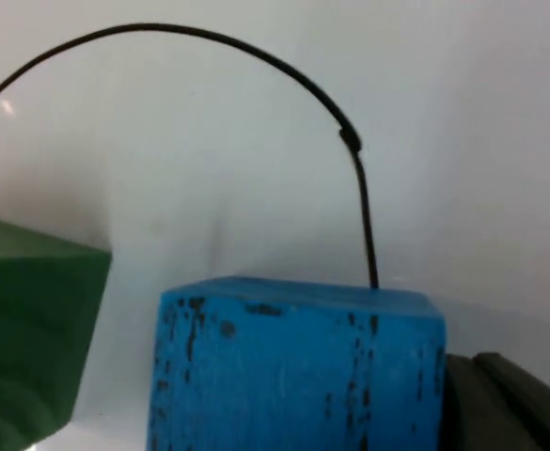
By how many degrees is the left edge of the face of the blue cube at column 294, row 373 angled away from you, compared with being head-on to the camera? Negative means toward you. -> 7
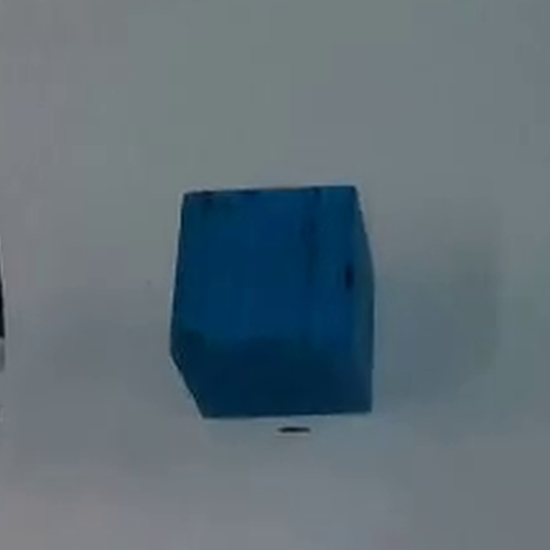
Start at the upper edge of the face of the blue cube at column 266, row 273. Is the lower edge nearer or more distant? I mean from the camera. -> Nearer
